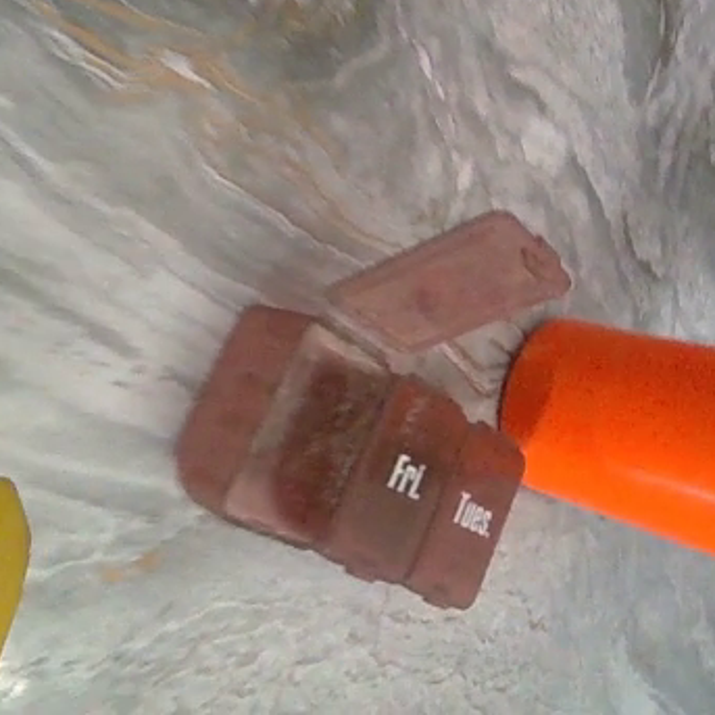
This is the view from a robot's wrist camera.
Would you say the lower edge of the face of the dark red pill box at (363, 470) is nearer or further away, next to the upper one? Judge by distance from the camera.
Further away

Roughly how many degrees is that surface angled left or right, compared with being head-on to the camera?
45 deg right

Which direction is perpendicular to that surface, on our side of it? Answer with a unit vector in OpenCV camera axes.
(0.68, 0.17, -0.71)

